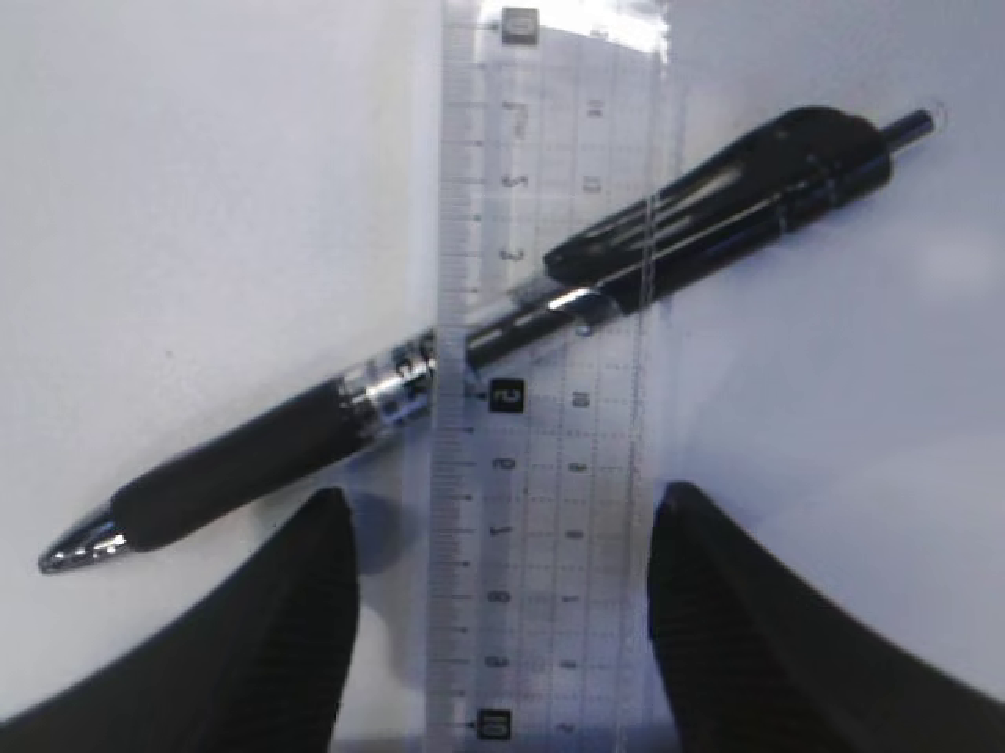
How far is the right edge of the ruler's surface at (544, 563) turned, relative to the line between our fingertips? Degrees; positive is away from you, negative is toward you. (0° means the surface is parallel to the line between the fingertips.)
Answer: 3
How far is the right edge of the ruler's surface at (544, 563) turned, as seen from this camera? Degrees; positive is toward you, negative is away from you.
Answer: -8
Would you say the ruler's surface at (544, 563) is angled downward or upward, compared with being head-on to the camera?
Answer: downward
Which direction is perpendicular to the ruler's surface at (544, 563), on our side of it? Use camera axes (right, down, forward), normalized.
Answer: x=0.07, y=0.13, z=-0.99
